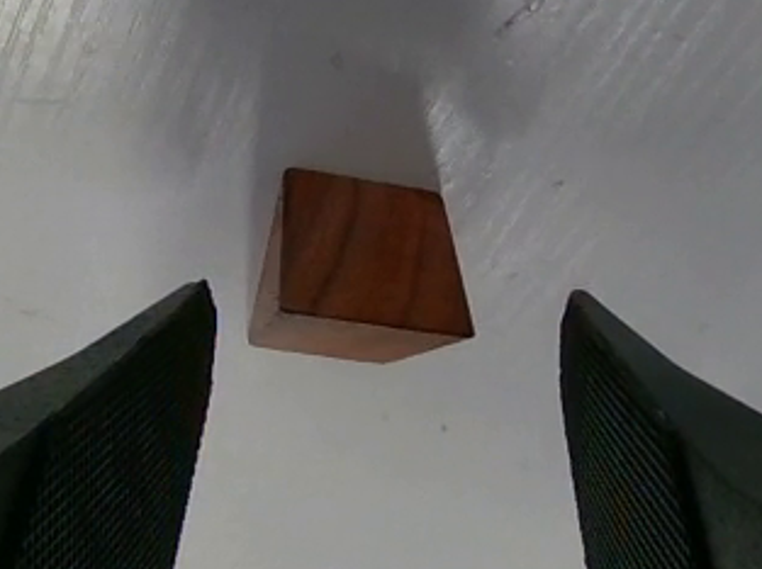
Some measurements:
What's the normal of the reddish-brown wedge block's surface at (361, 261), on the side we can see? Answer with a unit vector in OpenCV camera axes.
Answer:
[0.19, -0.64, -0.75]
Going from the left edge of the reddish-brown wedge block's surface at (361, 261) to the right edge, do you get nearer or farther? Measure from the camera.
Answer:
Farther
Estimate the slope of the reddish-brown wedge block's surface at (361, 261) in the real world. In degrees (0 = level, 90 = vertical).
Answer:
78 degrees
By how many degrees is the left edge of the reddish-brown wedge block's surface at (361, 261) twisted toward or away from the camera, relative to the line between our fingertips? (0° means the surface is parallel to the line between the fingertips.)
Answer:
Toward by 12 degrees
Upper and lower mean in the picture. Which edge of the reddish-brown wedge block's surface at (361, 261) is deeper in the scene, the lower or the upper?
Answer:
Upper
